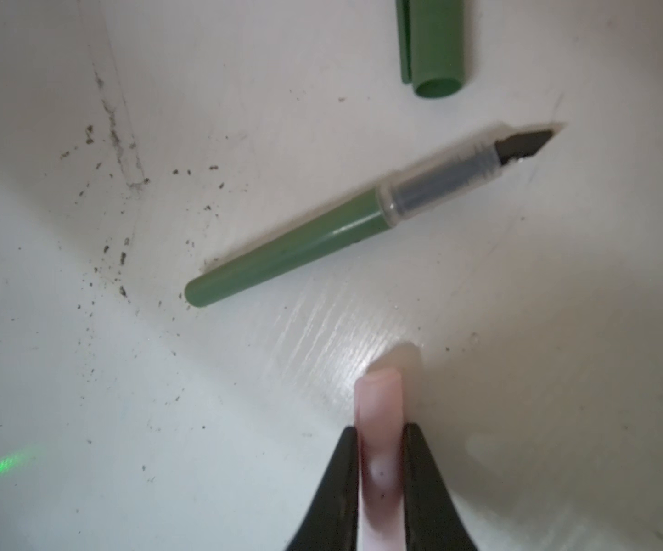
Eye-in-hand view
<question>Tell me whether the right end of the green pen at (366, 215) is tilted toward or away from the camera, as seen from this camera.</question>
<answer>Toward.</answer>
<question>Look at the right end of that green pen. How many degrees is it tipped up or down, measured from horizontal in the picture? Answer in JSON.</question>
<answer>{"direction": "up", "degrees": 25}</answer>
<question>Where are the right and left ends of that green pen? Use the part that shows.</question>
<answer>(553, 130) and (186, 299)</answer>
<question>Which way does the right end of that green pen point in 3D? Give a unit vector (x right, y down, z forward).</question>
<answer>x=0.83, y=-0.32, z=-0.46</answer>
